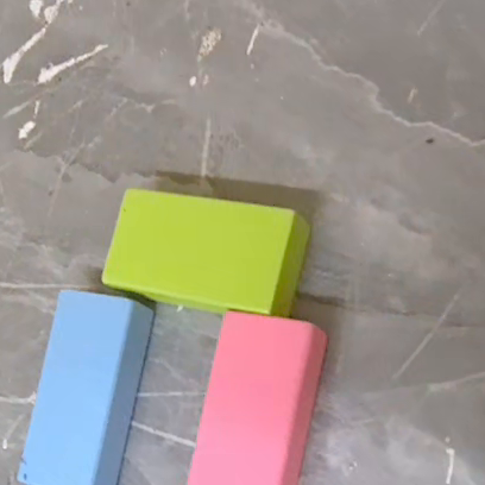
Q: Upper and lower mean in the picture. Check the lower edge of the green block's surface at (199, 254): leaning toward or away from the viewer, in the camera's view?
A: toward
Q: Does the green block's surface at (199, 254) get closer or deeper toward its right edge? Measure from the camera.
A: closer
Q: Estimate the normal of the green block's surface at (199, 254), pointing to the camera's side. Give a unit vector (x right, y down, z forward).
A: [-0.38, -0.31, -0.87]
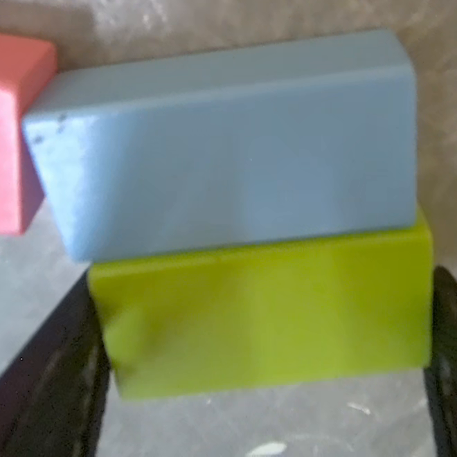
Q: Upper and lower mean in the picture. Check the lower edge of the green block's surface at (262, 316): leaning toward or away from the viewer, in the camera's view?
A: away
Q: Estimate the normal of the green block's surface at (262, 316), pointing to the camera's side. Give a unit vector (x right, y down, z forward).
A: [-0.05, 0.65, -0.76]
